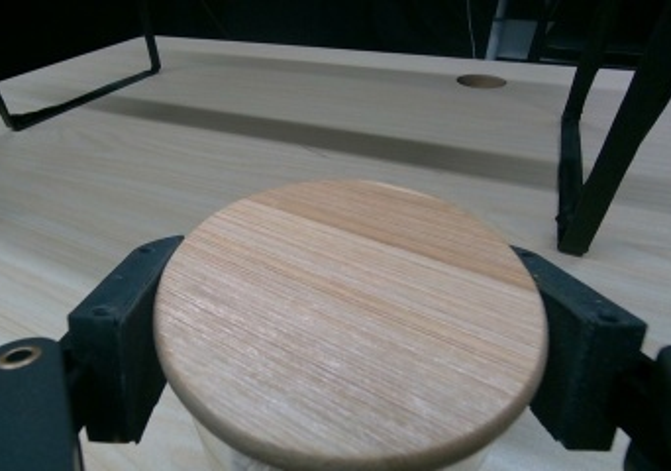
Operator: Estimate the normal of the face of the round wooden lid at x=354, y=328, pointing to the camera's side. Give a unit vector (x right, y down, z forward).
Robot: x=0.01, y=-0.76, z=-0.65
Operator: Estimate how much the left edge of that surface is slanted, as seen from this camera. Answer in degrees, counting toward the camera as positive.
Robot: 3
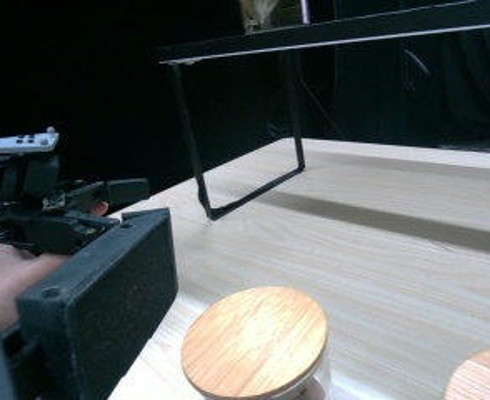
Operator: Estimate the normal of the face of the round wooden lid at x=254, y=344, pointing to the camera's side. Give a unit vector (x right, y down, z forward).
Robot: x=-0.18, y=-0.90, z=-0.39
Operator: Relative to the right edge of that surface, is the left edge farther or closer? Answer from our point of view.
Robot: Farther
